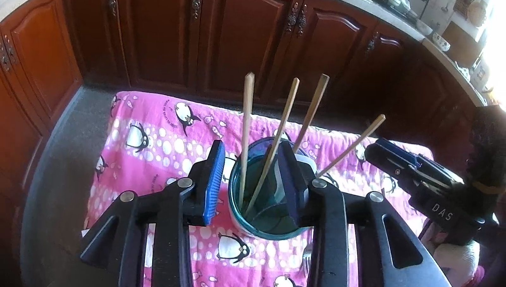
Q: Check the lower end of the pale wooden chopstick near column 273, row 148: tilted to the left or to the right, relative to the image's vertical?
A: To the left.
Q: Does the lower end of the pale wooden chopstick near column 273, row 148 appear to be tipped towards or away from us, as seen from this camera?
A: Away from us.
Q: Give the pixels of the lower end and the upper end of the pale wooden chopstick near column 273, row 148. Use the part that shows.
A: column 246, row 216 and column 297, row 78
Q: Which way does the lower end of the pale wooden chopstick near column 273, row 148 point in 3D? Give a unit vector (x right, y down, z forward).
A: [-0.30, 0.89, 0.34]
